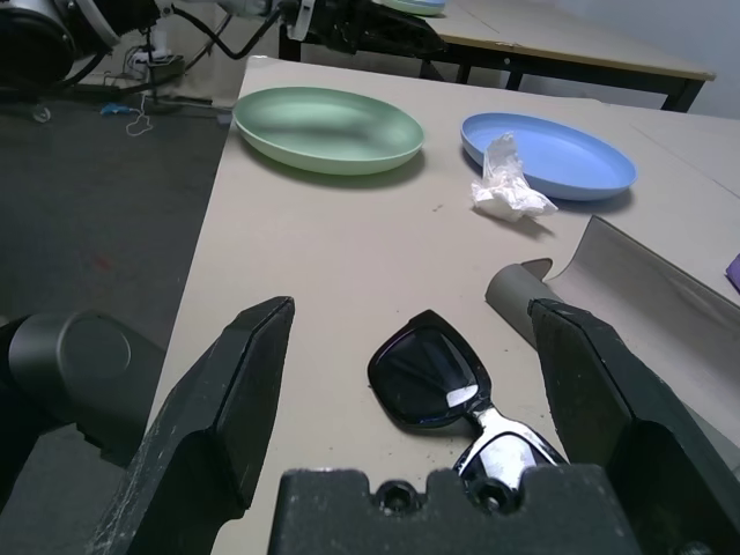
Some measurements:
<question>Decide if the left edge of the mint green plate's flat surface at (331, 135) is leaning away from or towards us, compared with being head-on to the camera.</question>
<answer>towards us</answer>
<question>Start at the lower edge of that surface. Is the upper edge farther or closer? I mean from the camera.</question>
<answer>farther</answer>
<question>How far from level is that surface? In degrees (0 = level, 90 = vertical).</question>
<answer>1 degree</answer>
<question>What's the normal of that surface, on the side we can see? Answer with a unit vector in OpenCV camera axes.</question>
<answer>(0.18, -0.76, -0.62)</answer>
